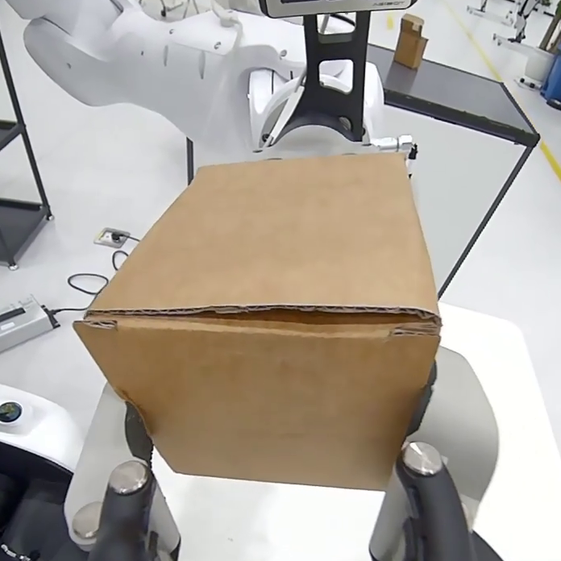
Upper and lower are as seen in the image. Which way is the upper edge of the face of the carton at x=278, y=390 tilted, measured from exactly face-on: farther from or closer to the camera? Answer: Closer.
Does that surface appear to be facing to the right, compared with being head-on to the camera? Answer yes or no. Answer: No.
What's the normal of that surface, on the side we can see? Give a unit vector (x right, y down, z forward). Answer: (-0.14, 0.48, -0.87)
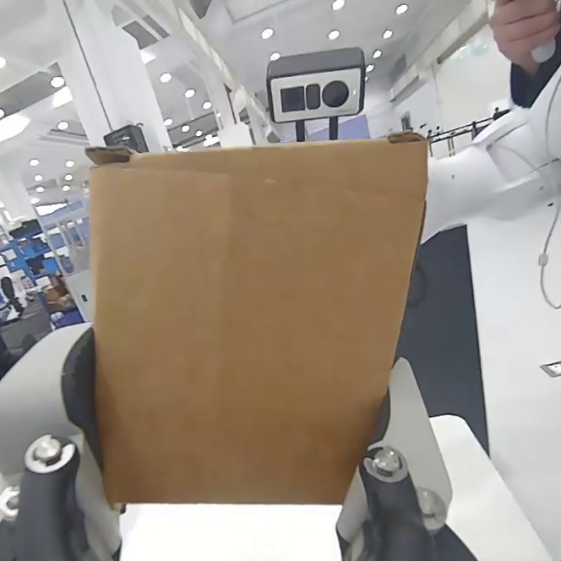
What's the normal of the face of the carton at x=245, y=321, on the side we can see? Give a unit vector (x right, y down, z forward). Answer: (0.11, 0.07, -0.99)
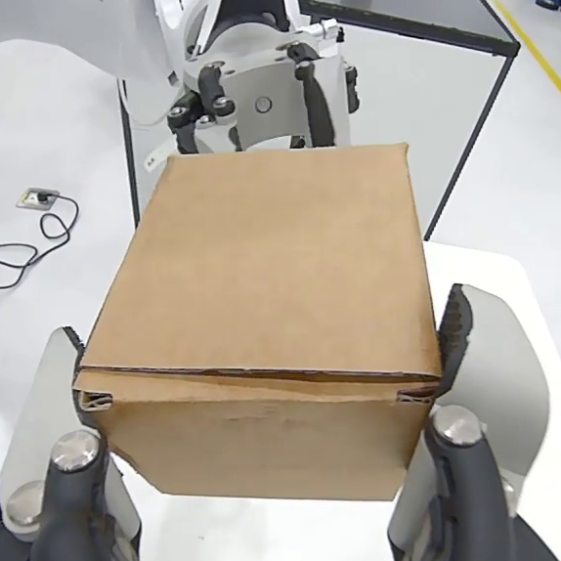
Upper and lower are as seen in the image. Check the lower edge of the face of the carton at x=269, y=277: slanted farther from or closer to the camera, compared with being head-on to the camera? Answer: Closer.
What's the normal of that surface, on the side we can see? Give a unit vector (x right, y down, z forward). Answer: (-0.09, -0.70, -0.71)
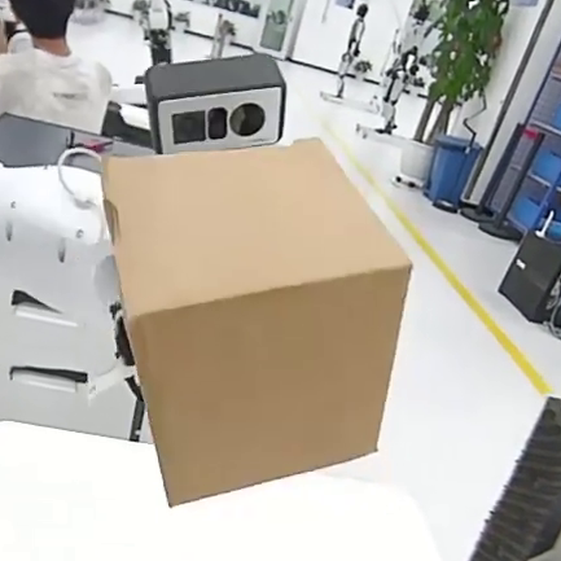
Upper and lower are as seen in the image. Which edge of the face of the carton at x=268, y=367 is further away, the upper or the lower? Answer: Lower.
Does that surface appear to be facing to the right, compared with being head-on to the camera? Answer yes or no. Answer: Yes.
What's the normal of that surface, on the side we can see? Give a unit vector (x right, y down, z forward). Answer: (0.30, 0.49, -0.82)
